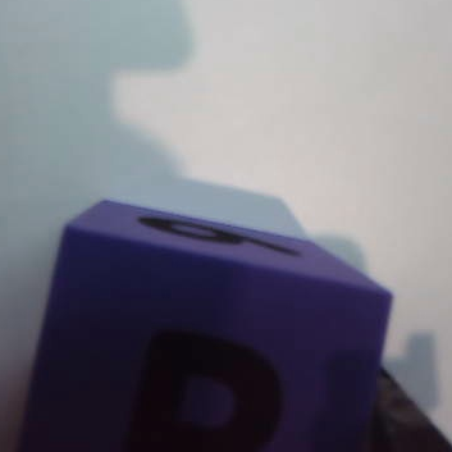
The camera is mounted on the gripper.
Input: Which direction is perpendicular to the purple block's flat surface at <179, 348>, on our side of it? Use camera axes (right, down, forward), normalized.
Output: [0.10, 0.14, -0.98]
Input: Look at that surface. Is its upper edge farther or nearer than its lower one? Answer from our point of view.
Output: nearer
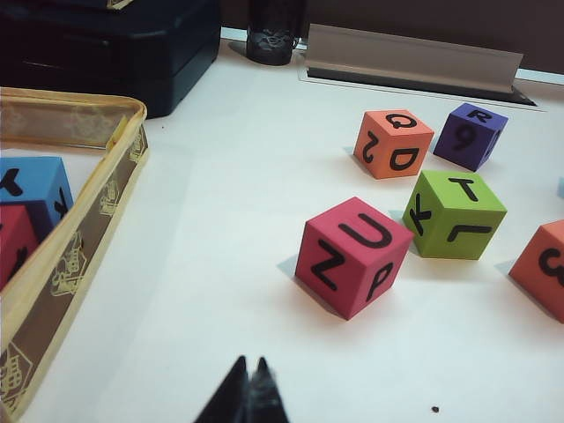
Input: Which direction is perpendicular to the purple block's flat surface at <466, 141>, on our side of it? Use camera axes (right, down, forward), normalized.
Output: [-0.63, 0.42, -0.66]
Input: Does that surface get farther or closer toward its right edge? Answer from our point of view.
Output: closer
